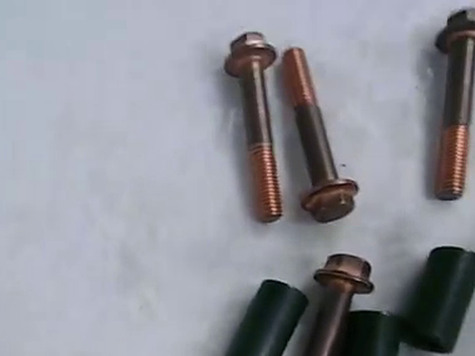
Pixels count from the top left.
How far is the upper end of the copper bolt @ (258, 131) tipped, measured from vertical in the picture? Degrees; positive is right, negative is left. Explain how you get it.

Ends: upper (246, 33); lower (270, 221)
Result: -7

